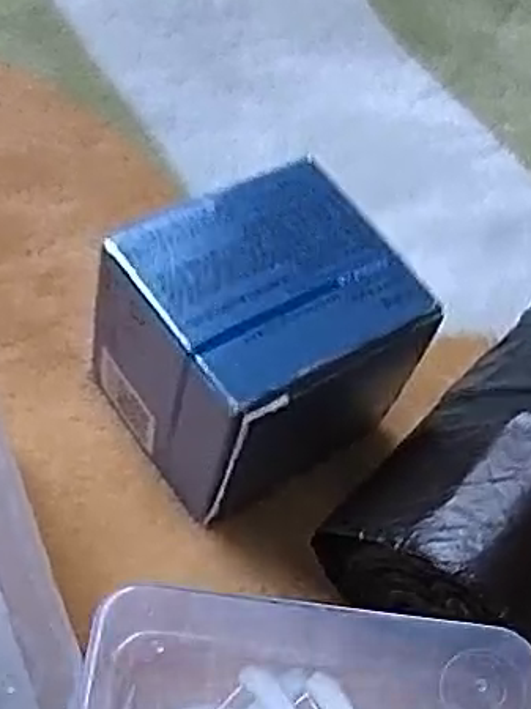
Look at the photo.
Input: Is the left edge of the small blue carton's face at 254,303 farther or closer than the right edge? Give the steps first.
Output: Normal (right, down, forward): [0.19, -0.53, -0.83]
Result: Closer.
